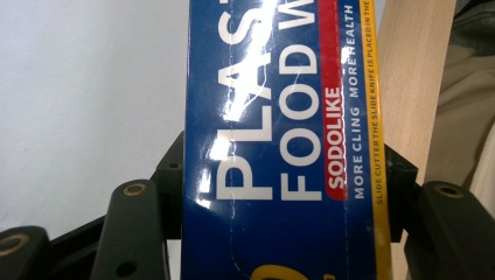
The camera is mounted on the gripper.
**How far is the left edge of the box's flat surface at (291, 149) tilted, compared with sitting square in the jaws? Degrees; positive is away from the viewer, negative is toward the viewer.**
4

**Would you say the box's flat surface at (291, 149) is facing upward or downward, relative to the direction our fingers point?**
Up.

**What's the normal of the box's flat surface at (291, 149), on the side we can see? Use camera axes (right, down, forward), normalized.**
x=-0.06, y=-0.16, z=-0.99

